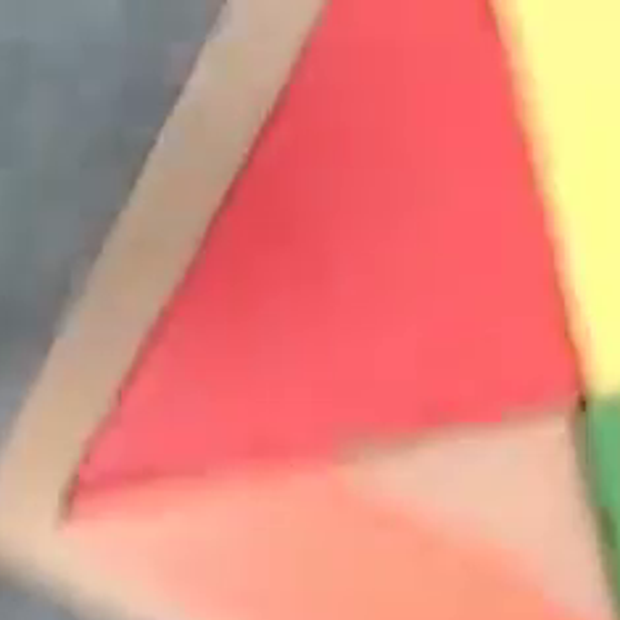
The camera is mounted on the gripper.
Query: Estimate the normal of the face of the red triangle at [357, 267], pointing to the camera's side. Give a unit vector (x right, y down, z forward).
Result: [-0.27, 0.04, -0.96]
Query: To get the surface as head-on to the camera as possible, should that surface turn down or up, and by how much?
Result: Turn it 1 degree up.
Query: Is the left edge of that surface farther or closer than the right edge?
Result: Farther.
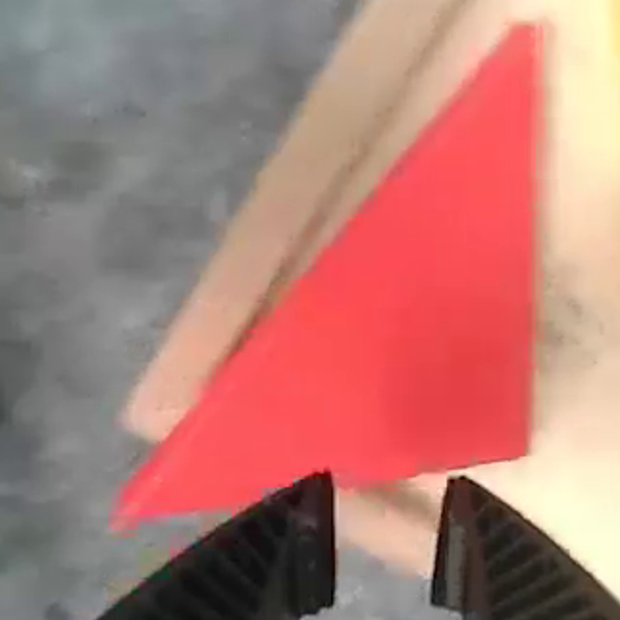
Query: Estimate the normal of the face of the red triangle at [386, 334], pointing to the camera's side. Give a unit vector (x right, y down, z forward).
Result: [-0.06, 0.37, -0.93]
